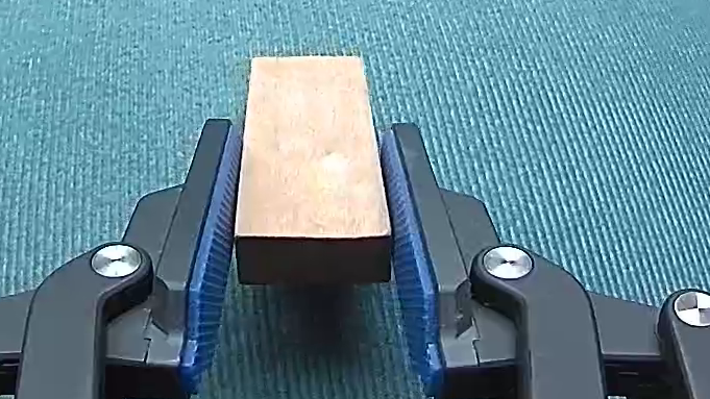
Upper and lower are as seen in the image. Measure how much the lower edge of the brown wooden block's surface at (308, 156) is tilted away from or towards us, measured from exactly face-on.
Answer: towards by 39 degrees
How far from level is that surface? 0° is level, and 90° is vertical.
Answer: 16 degrees
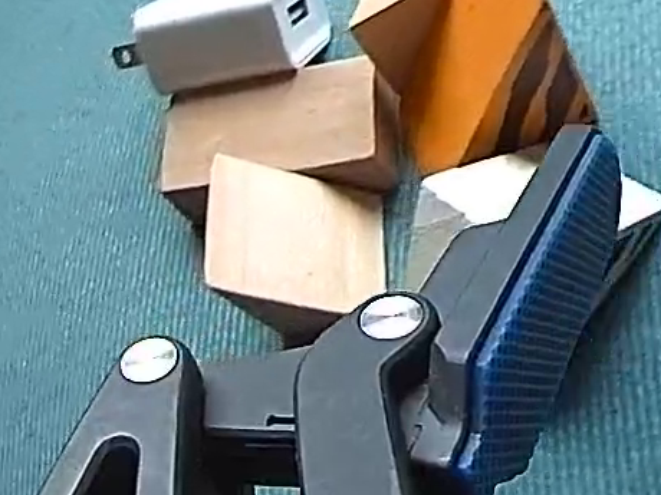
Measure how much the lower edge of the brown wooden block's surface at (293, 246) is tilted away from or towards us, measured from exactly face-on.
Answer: towards by 22 degrees
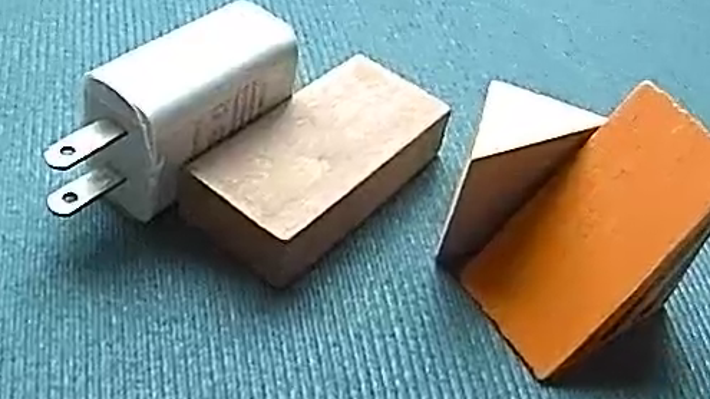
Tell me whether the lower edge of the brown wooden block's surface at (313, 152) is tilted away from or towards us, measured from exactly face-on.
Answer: towards
